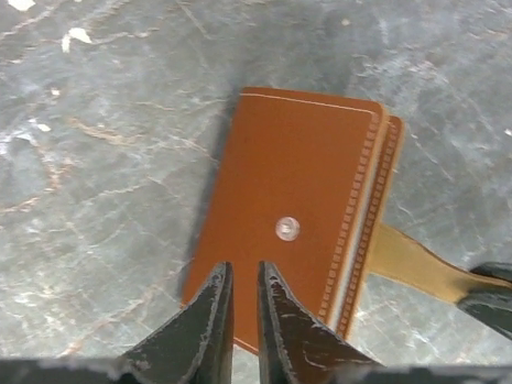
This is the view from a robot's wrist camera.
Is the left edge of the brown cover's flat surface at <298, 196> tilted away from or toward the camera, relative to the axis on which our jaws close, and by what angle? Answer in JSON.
{"direction": "away", "degrees": 39}
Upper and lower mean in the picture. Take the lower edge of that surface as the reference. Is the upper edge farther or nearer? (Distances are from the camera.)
farther
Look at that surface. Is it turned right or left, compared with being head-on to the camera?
left
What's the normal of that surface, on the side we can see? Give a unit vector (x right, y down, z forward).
(-0.62, -0.13, -0.78)
